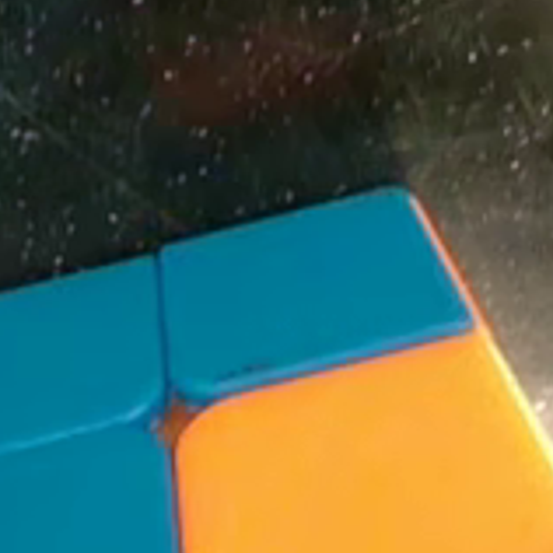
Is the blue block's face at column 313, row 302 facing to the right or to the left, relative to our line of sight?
left

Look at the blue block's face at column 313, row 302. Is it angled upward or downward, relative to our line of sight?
up

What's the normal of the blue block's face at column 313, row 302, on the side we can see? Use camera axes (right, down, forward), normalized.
x=-0.23, y=-0.82, z=-0.52

